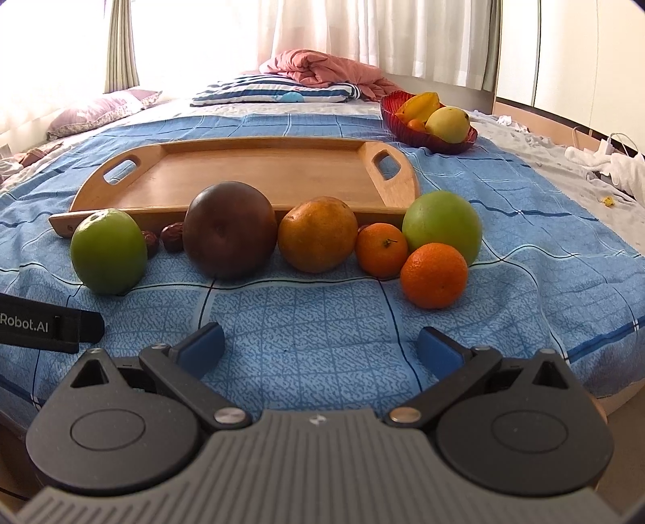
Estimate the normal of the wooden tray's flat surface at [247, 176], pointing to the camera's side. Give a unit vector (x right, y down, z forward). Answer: (0.05, -0.80, -0.60)
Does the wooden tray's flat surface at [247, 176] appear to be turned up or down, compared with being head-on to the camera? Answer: up
